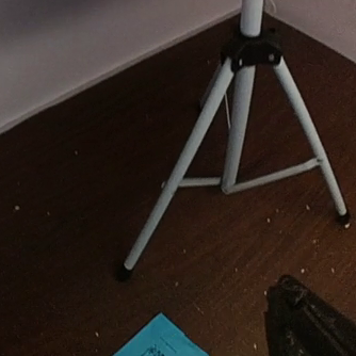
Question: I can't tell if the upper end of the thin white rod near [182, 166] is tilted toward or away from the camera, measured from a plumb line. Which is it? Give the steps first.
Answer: Ends: upper [232, 60]; lower [126, 268]
Axis, lower to upper (right, down, forward): (0.40, -0.78, -0.47)
Up: (0.00, -0.58, -0.82)
Result: Away from the camera

